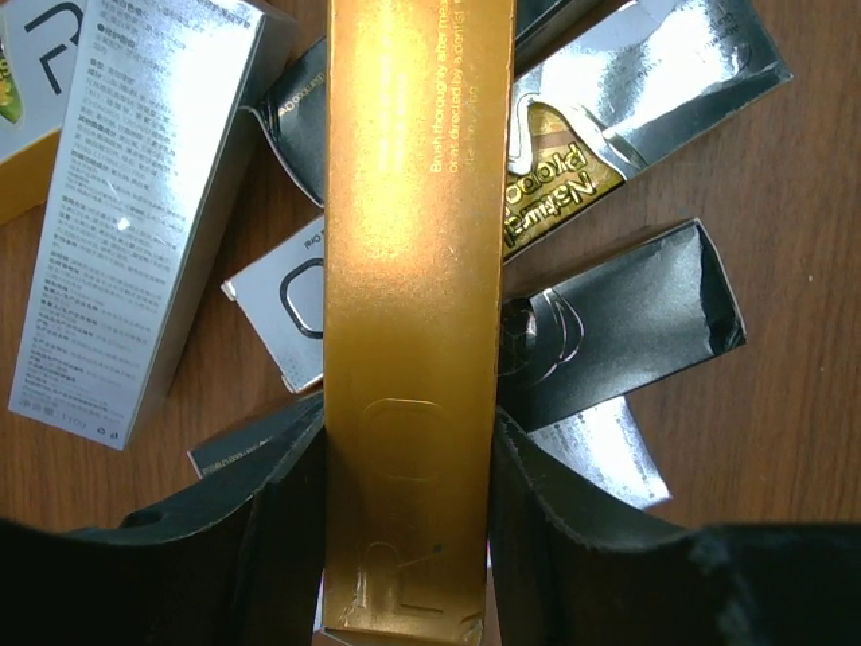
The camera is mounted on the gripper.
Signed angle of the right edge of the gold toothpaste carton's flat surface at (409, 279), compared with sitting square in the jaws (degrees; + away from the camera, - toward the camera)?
-6
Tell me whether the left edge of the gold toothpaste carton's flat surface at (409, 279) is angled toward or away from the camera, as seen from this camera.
away
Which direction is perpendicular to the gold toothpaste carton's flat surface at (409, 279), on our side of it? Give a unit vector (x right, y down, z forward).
x=-0.11, y=0.13, z=-0.98
